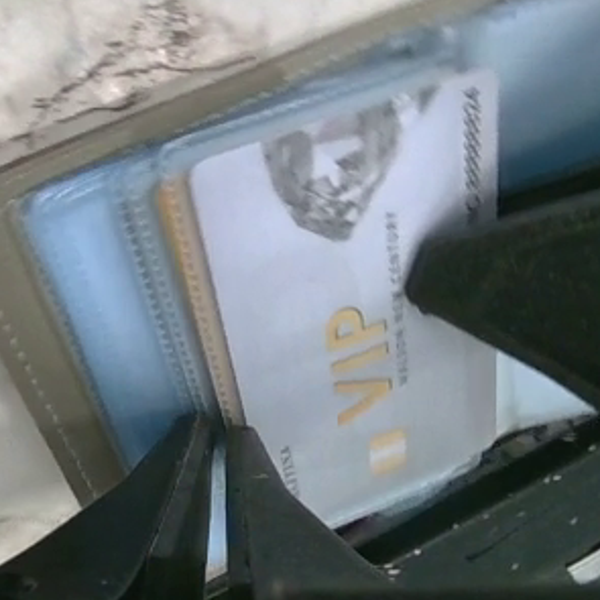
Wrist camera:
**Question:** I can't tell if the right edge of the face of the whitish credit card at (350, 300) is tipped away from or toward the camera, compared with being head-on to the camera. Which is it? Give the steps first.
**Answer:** Normal (right, down, forward): [0.40, 0.44, -0.80]
Result: Away from the camera.

